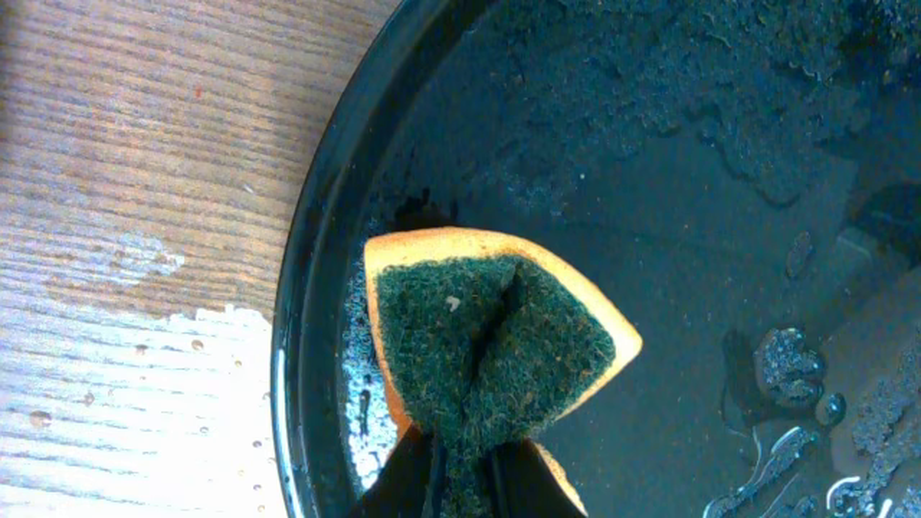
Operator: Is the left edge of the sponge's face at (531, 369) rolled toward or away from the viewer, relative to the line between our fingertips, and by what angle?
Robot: away from the viewer by 1 degree
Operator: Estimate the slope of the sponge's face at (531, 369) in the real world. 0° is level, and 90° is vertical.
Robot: 30 degrees
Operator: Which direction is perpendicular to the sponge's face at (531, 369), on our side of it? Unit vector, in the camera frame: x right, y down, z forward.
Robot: [-0.02, -0.35, -0.94]
